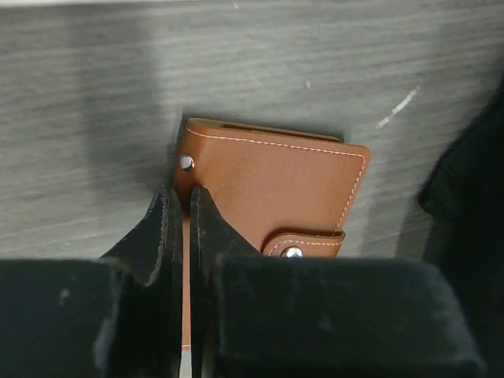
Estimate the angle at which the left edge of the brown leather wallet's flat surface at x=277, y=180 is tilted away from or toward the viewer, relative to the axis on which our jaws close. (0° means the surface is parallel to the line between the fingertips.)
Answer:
11° toward the viewer
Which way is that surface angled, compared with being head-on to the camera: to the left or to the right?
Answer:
to the right
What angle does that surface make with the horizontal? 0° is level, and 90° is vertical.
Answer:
6°
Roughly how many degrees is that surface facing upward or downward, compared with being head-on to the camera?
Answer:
27° downward
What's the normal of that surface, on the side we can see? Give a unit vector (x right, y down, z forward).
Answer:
x=0.34, y=0.43, z=-0.84
